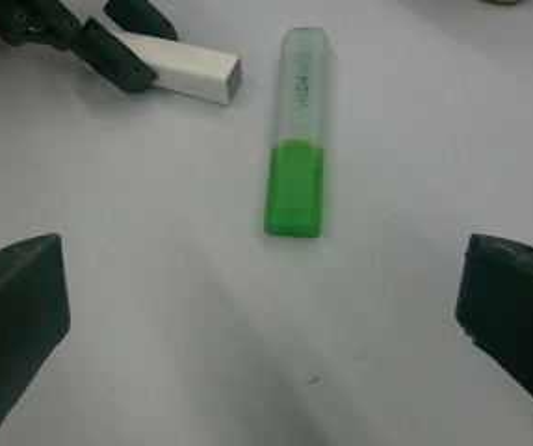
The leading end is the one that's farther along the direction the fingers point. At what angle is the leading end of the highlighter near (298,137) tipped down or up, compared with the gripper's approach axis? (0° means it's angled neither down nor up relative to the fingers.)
up by 46°
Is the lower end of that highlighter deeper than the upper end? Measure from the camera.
no
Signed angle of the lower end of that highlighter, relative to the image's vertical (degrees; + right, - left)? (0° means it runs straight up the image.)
-4
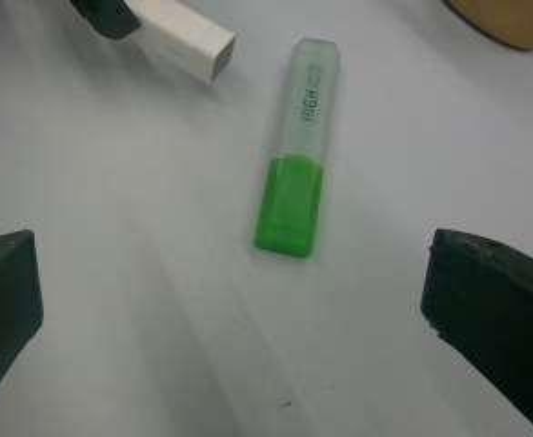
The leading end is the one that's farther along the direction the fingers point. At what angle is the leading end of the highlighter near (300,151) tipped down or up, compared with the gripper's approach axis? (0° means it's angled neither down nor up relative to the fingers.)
up by 47°
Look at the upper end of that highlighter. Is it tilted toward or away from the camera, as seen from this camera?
away
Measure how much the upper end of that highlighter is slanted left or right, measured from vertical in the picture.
right by 11°
